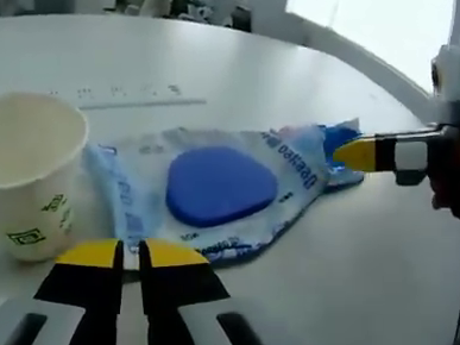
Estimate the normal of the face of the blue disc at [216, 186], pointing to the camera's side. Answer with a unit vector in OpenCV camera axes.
x=0.34, y=-0.61, z=-0.71
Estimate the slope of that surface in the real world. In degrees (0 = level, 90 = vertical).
5 degrees
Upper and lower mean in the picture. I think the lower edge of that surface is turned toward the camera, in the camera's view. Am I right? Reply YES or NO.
YES
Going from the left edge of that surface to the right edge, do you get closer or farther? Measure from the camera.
farther
